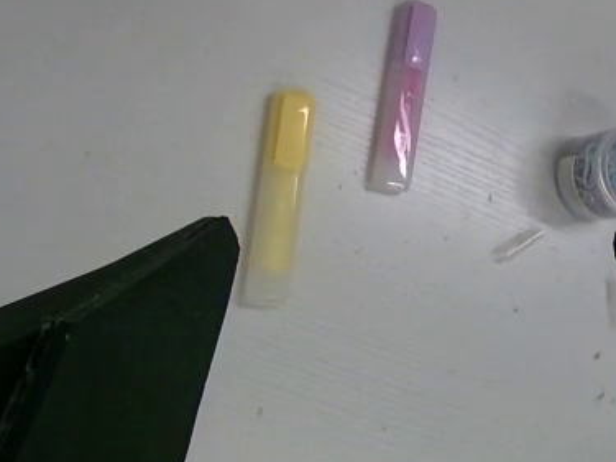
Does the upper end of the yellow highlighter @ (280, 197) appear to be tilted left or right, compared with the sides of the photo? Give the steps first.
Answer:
Ends: upper (296, 90); lower (264, 307)
Result: right
